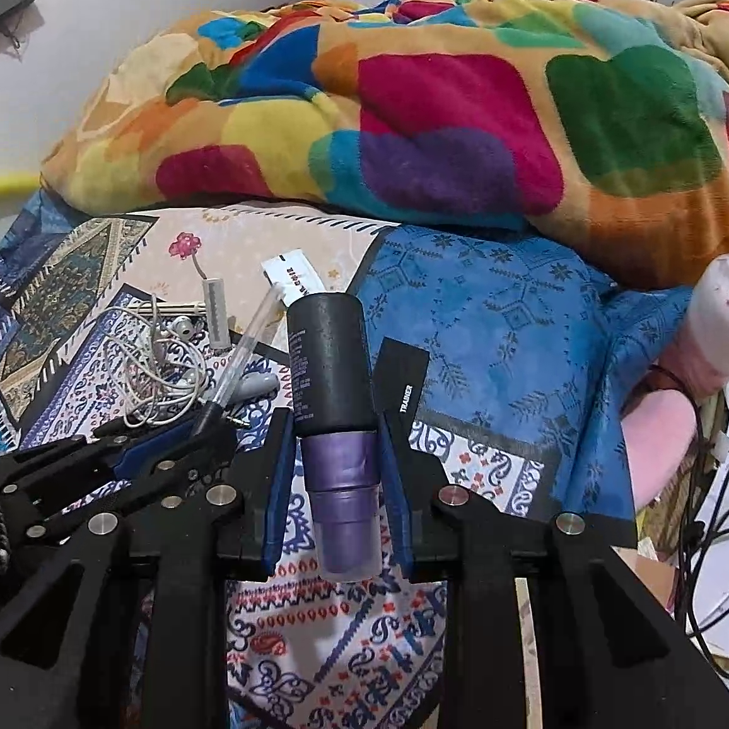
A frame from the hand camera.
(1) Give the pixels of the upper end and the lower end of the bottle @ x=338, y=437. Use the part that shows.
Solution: x=321, y=292 and x=355, y=580
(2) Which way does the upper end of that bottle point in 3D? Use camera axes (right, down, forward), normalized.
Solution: (-0.13, -0.98, 0.12)
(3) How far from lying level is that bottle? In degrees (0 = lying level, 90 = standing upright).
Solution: 21 degrees.
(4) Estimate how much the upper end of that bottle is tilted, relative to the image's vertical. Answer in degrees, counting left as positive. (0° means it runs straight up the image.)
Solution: 7
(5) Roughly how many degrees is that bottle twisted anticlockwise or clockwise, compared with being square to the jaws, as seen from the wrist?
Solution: Anticlockwise by 8 degrees.
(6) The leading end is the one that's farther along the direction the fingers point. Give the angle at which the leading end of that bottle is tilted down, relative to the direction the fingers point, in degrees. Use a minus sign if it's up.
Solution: -62
